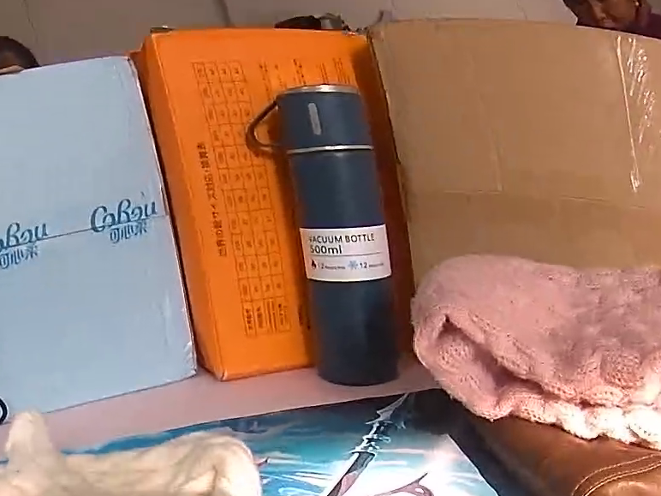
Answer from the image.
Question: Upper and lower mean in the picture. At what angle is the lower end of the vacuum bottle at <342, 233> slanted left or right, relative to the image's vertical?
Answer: right by 8°

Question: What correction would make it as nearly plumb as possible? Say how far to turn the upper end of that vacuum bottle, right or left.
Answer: 0°

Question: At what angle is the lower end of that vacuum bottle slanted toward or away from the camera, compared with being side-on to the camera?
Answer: away from the camera by 5°

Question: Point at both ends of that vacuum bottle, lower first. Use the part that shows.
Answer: <358, 385> and <314, 85>

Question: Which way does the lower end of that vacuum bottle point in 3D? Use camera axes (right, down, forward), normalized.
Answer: (0.10, 0.99, 0.11)

